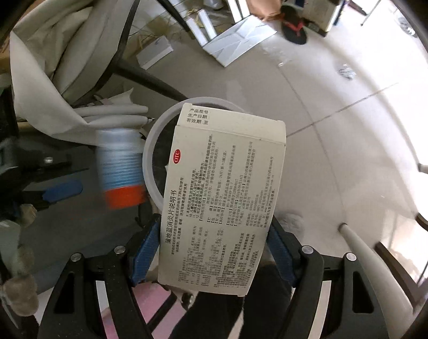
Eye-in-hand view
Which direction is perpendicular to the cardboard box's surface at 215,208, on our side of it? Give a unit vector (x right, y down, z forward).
[-0.01, 0.02, -1.00]
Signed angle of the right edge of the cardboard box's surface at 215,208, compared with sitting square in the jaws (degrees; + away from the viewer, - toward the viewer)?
-2
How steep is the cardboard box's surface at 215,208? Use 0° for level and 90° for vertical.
15°
